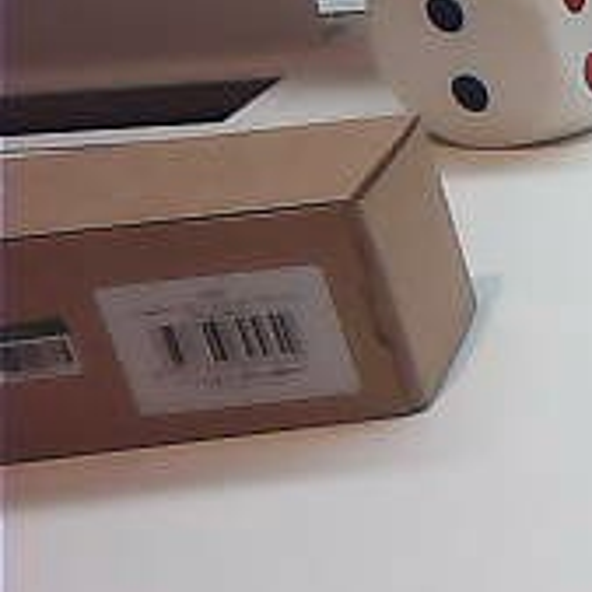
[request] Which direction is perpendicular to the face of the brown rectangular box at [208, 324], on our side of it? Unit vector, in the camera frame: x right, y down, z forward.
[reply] x=-0.32, y=0.45, z=-0.84
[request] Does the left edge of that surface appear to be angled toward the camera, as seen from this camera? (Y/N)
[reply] N
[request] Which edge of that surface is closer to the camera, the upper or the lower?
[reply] upper
